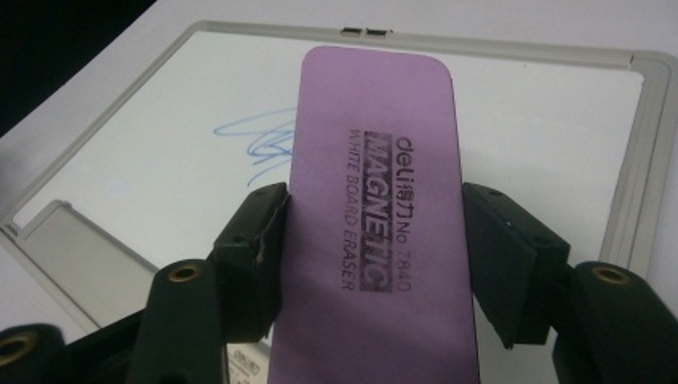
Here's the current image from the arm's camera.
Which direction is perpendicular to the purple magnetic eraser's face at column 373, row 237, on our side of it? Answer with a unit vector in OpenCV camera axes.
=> (0.02, -0.36, -0.93)
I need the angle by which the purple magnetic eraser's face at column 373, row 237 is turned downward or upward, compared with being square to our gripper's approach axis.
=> 39° upward
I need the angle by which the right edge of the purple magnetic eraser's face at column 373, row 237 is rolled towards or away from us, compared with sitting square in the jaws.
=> 1° away from us
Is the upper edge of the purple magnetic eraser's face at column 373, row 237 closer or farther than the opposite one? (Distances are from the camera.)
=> farther
